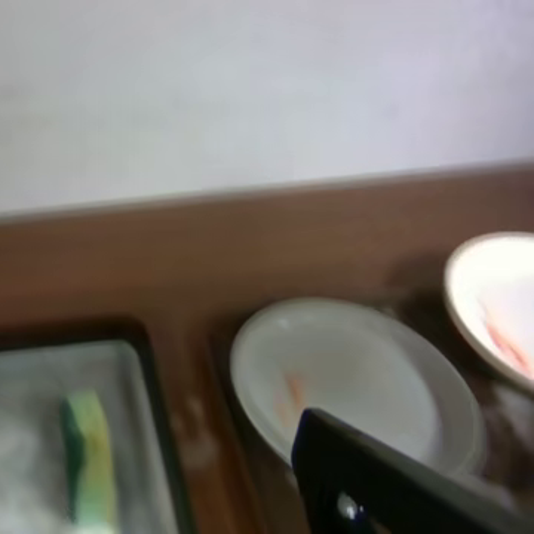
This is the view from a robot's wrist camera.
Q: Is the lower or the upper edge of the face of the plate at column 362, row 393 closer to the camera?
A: Lower
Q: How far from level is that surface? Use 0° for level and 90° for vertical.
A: 2 degrees
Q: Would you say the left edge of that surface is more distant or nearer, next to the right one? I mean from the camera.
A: Nearer
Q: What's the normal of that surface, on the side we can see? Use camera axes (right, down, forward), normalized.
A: (0.20, -0.70, -0.69)
